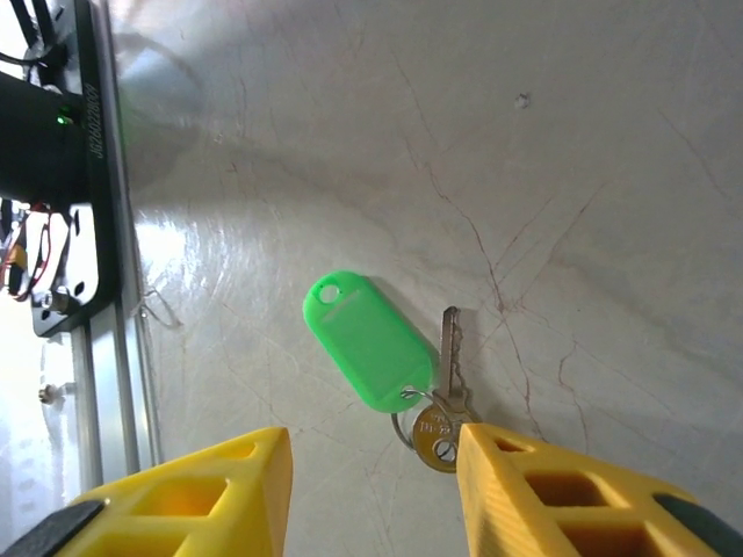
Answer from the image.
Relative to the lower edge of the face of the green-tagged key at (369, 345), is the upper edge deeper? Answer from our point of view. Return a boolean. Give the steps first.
Normal (right, down, forward): (-0.32, -0.27, -0.91)
Result: True
